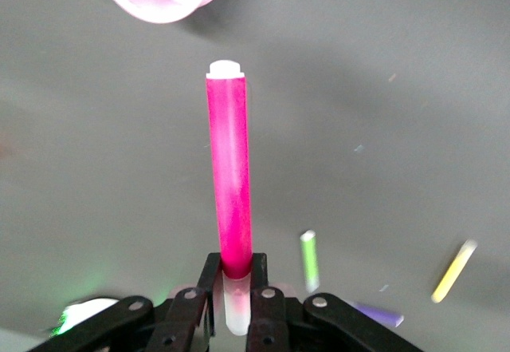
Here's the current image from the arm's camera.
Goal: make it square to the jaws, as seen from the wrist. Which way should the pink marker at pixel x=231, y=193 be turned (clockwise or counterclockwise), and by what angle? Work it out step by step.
Ends: lower x=239, y=335; upper x=224, y=60
Axis, upper to lower (right, down, forward): (0.02, 0.92, 0.38)
Fingers: (0.01, -0.11, 0.99)
Result: 0 degrees
